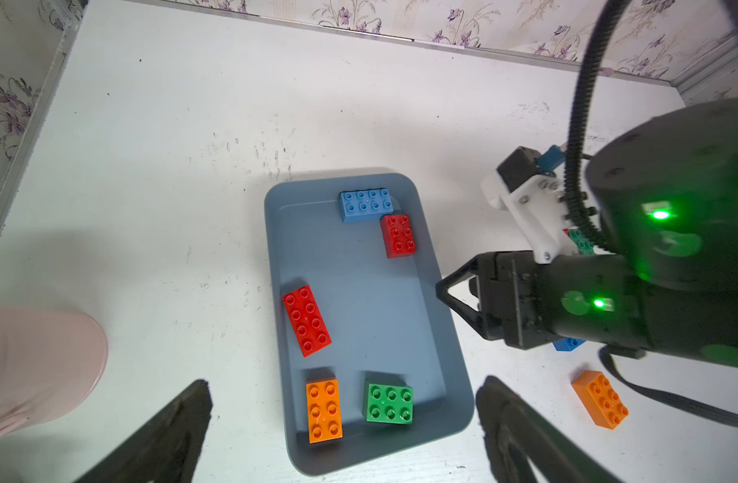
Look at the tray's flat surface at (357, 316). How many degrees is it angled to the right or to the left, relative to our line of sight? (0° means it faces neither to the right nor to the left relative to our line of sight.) To the right by 11°.
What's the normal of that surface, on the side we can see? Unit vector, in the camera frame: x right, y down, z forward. x=0.23, y=-0.33, z=-0.91
